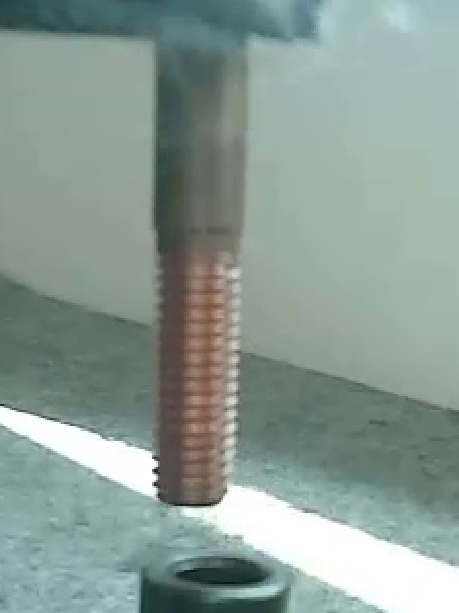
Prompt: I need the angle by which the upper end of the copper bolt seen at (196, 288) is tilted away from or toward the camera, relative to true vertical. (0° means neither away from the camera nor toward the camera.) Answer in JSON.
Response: {"direction": "away", "degrees": 18}

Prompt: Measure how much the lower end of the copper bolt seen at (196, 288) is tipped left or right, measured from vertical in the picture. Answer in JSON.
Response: {"direction": "left", "degrees": 2}

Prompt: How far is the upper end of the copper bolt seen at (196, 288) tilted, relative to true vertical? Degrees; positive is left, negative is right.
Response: -4

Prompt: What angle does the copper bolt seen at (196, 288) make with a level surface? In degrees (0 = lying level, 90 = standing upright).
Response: 72 degrees

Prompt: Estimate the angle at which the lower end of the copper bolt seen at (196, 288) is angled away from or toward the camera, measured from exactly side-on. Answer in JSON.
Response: {"direction": "none", "degrees": 0}

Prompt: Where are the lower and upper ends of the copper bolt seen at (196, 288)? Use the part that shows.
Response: (189, 504) and (204, 45)

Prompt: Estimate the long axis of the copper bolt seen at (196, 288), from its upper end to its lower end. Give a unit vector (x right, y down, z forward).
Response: x=-0.05, y=1.00, z=0.01

